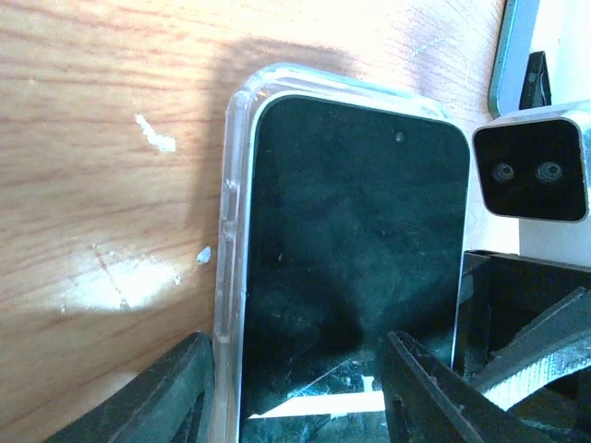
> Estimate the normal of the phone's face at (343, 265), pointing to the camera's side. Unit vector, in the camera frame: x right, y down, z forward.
x=0.49, y=0.10, z=-0.87
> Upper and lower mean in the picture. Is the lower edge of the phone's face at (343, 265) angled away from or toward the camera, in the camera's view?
Away.
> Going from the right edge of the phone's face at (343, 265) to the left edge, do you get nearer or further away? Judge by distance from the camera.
Nearer.
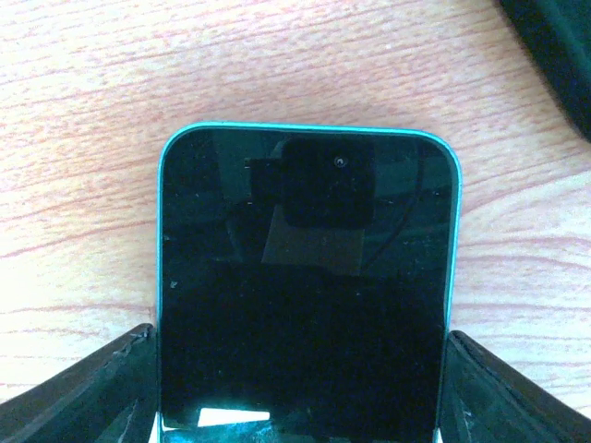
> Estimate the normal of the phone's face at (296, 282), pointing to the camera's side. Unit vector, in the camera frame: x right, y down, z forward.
x=-0.02, y=0.07, z=-1.00
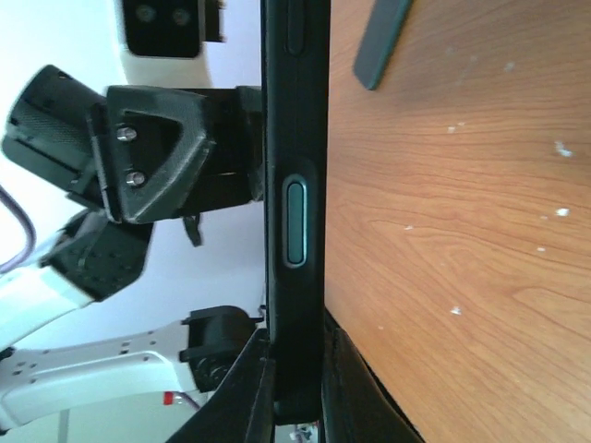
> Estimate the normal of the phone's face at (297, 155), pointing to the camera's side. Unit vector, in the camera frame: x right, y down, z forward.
x=0.15, y=0.25, z=-0.96
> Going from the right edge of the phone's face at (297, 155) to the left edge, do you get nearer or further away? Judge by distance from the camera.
Nearer.
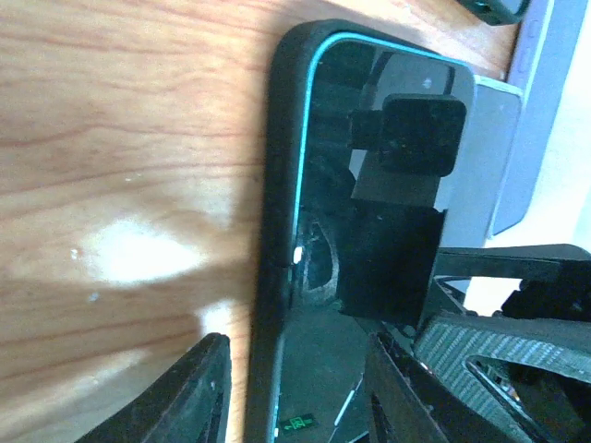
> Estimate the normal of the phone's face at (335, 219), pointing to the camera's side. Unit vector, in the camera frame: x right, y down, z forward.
x=0.54, y=0.30, z=-0.79
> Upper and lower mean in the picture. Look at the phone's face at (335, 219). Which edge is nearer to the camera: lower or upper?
Upper.
